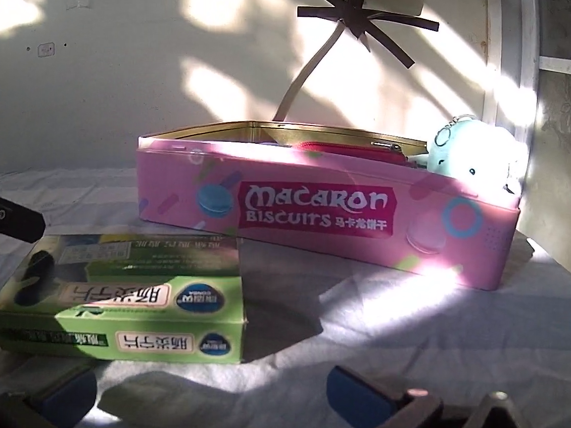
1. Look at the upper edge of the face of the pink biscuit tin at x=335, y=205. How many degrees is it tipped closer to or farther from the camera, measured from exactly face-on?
closer by 16°
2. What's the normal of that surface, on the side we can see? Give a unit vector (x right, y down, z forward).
[-0.26, 0.30, -0.92]
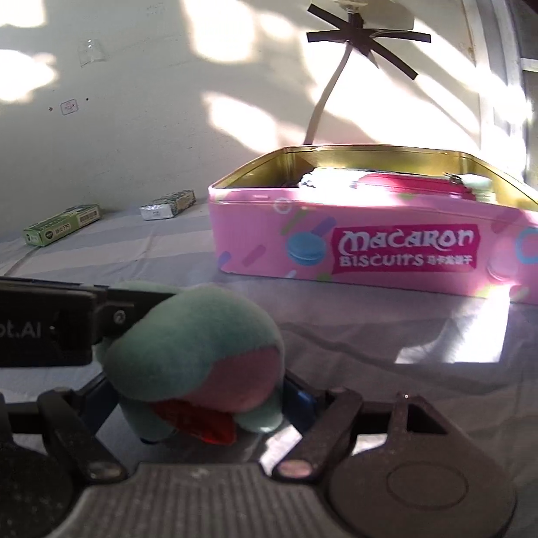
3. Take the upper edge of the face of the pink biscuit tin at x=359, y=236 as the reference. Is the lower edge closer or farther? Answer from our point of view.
farther
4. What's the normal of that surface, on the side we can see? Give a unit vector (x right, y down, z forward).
[-0.28, 0.47, -0.84]
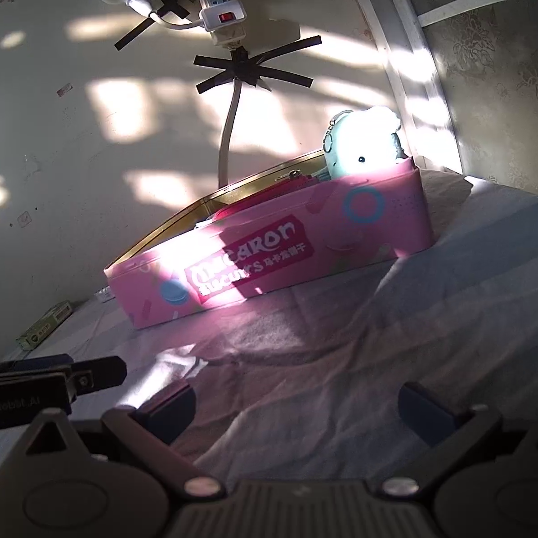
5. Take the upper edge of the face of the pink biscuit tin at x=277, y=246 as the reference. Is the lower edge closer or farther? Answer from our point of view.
farther
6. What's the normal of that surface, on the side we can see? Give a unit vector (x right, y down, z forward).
[-0.17, 0.45, -0.88]
